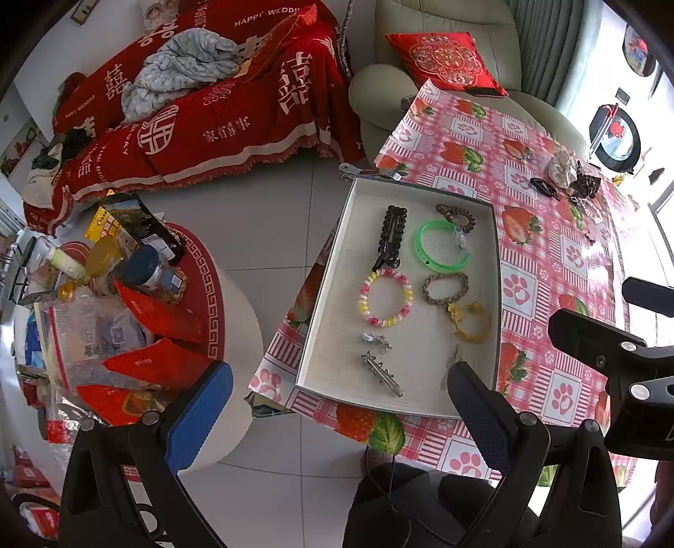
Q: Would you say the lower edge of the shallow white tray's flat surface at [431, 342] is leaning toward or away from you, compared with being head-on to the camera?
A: toward me
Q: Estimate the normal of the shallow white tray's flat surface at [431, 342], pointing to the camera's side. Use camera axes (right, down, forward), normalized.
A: x=-0.08, y=-0.43, z=-0.90
